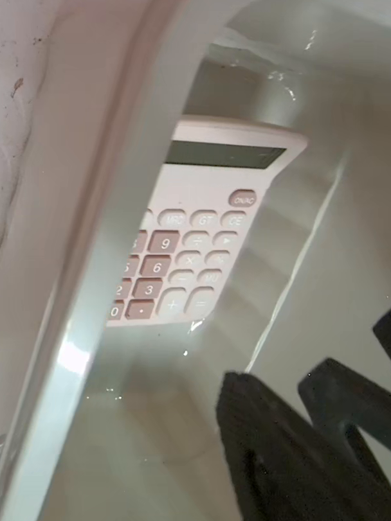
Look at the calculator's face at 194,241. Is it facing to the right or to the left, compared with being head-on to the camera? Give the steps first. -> Normal (right, down, forward): x=0.49, y=0.61, z=-0.62
Result: Right.
